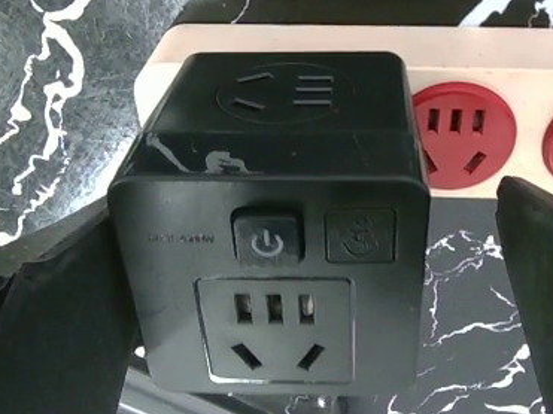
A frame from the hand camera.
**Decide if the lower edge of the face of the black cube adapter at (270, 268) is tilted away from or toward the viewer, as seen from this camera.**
Away

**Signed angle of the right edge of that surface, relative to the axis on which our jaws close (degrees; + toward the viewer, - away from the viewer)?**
2

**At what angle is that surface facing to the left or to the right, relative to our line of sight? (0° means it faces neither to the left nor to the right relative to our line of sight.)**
10° left

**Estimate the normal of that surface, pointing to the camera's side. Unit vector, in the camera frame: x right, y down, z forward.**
x=-0.13, y=0.57, z=-0.81

